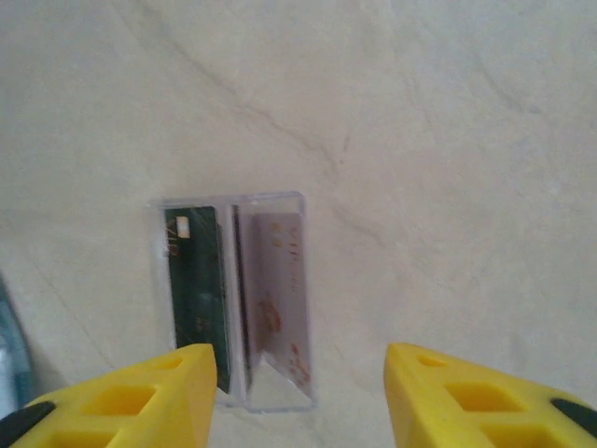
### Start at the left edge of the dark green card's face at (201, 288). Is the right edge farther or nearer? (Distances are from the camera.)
Nearer

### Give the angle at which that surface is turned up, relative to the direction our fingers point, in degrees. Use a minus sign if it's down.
23

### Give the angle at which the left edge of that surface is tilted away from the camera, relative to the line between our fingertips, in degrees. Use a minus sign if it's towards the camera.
24

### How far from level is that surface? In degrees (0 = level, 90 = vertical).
33 degrees

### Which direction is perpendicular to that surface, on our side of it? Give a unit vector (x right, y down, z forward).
[-0.41, 0.05, -0.91]

